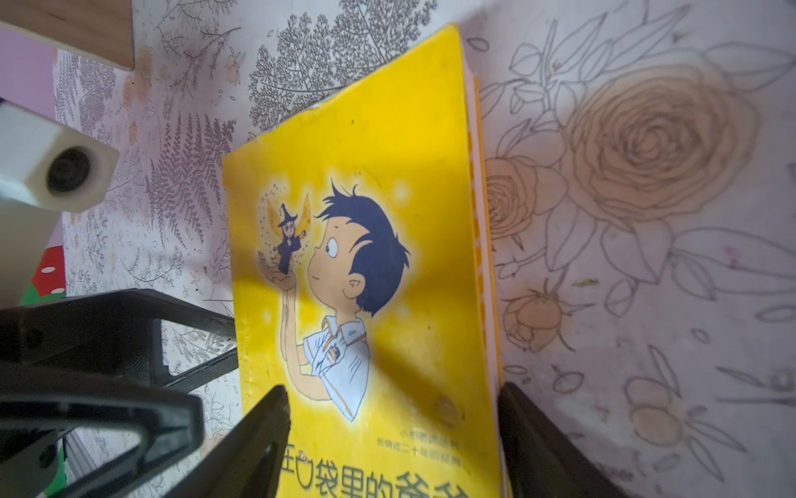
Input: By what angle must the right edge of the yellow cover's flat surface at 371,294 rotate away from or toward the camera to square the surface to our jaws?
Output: Turn it away from the camera by 30 deg.
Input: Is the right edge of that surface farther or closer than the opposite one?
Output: Closer.
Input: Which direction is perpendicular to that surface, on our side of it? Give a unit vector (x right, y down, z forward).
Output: (-0.50, 0.04, -0.87)
